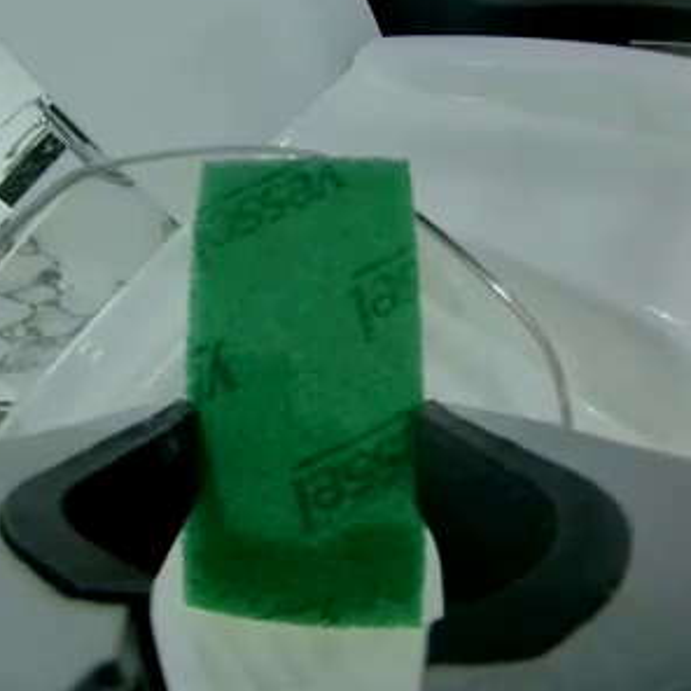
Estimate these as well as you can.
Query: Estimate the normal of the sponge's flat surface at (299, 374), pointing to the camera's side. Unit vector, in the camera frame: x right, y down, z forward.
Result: x=0.06, y=0.04, z=-1.00
